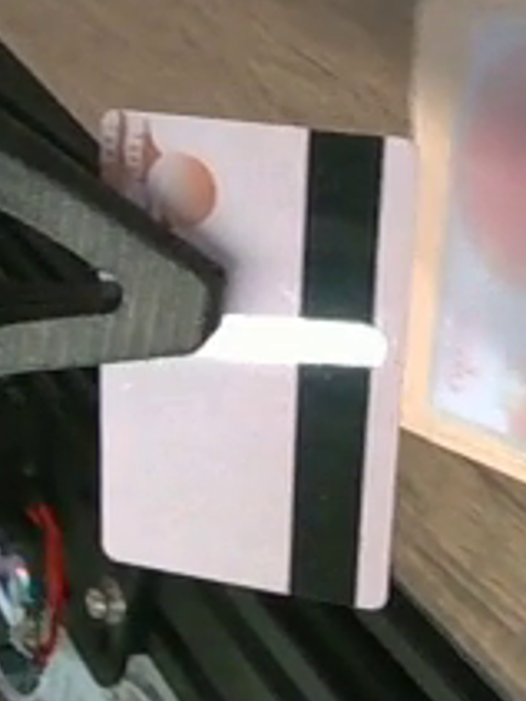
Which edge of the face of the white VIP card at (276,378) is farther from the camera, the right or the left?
left
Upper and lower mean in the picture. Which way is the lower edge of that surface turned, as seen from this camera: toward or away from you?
away
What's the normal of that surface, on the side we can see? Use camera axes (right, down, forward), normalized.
x=-0.38, y=0.31, z=-0.87
